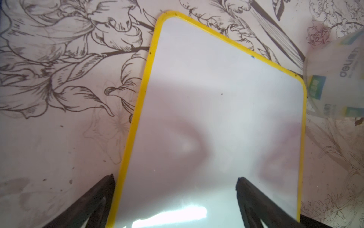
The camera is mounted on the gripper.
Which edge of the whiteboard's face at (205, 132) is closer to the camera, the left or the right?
Left.

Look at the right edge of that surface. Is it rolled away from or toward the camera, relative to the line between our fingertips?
Away.

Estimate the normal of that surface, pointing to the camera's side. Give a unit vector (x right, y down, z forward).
(0.36, -0.05, -0.93)

